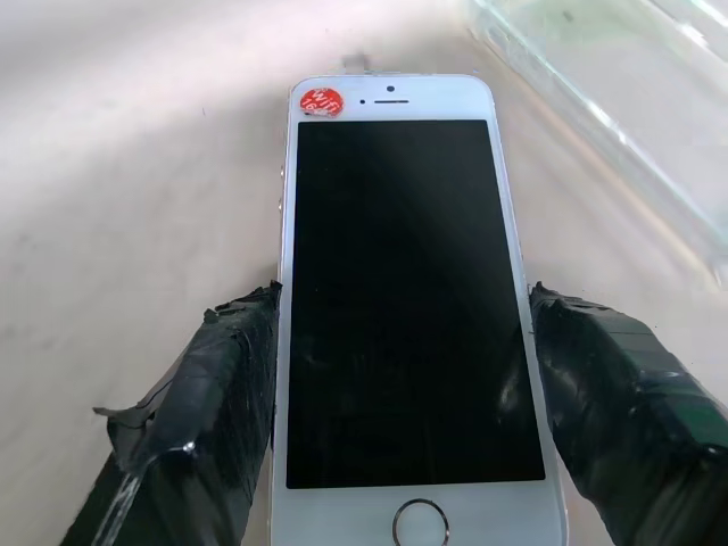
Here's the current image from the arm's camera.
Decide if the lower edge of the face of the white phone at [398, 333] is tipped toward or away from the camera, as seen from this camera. Toward.
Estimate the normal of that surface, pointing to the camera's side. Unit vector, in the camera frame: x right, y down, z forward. (-0.01, -0.42, -0.91)
